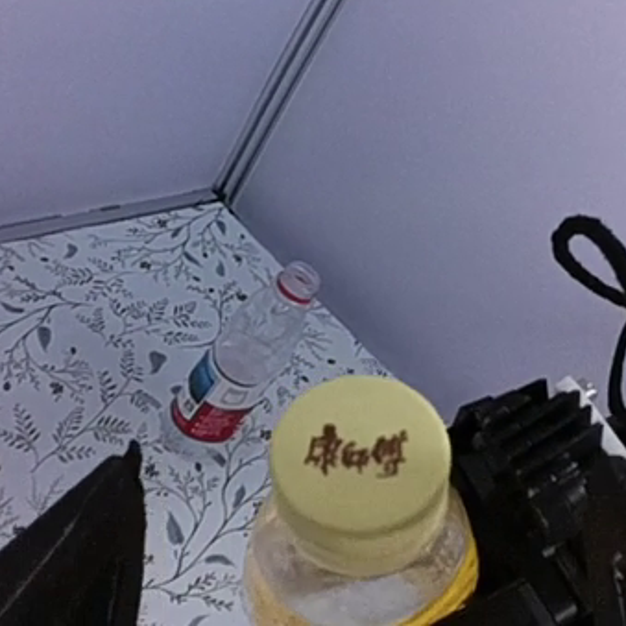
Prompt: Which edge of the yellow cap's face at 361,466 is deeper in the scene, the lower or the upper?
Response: the upper edge

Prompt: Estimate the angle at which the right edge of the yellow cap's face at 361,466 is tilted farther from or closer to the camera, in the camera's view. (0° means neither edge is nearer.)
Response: 5° closer to the camera

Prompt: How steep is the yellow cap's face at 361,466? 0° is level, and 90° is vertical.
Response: 39°

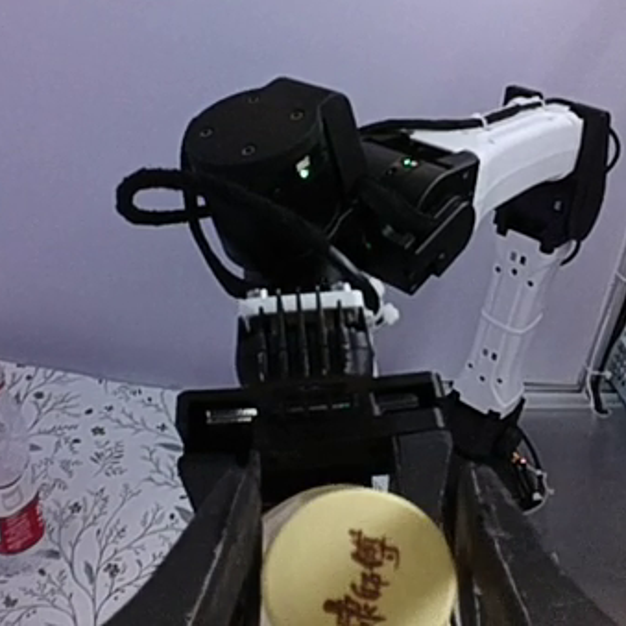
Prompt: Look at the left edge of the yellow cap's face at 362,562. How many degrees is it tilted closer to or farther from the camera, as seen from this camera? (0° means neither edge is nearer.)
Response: 5° closer to the camera

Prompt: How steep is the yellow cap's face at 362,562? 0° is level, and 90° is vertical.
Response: 32°

